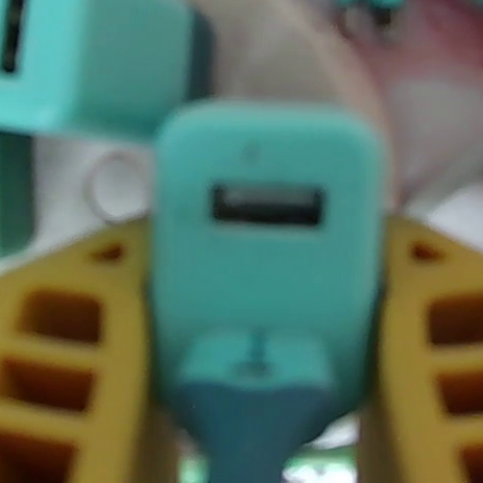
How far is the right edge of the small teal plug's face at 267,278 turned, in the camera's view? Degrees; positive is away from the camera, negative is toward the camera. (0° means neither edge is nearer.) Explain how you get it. Normal (right, down, forward): x=-0.07, y=0.20, z=-0.98
Result: -2
